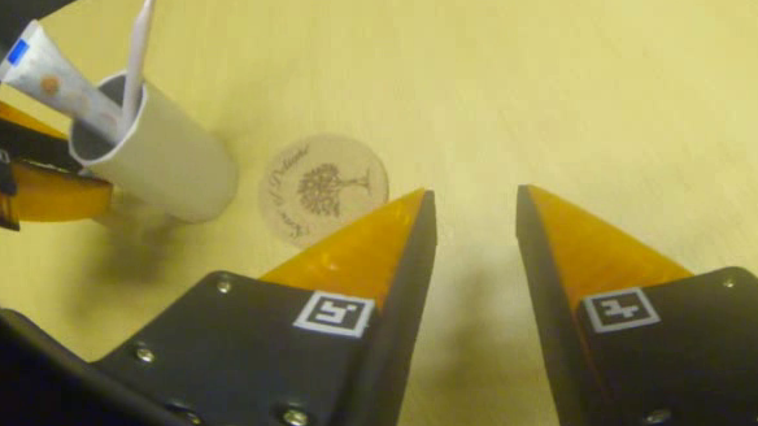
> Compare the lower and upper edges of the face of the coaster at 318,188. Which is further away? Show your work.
Normal (right, down, forward): [-0.31, -0.29, -0.91]
Result: The upper edge.
